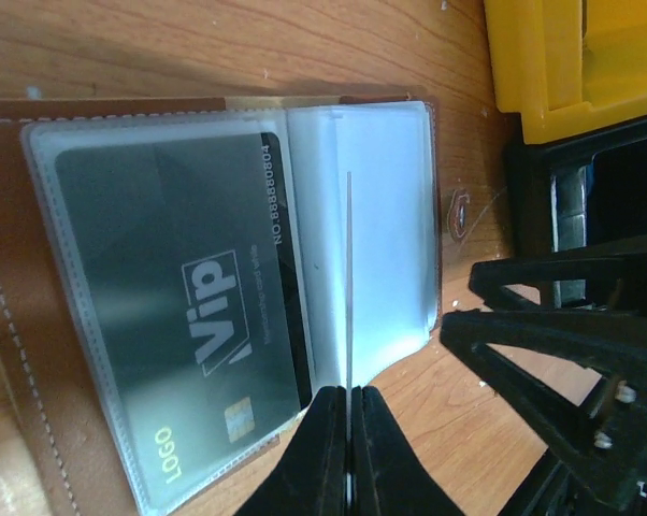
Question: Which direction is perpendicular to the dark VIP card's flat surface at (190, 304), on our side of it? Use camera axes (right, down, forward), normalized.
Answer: [0.68, 0.14, -0.72]

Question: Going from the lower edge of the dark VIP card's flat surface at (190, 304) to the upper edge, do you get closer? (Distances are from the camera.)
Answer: yes

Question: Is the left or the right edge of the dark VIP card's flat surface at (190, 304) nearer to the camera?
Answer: the left edge

